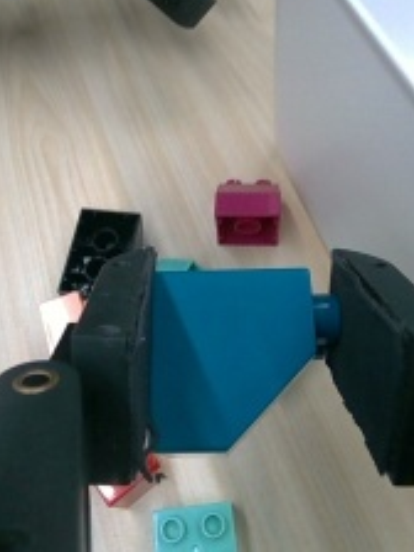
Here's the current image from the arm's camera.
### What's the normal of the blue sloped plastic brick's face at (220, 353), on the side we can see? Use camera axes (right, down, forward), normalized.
x=0.00, y=-0.13, z=-0.99

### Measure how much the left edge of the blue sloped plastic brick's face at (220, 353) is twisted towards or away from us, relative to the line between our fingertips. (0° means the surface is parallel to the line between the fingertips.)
away by 2 deg

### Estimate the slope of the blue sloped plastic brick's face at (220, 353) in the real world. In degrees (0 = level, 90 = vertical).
17 deg

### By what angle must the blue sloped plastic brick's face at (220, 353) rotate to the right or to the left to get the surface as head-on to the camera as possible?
turn it left by 1 deg

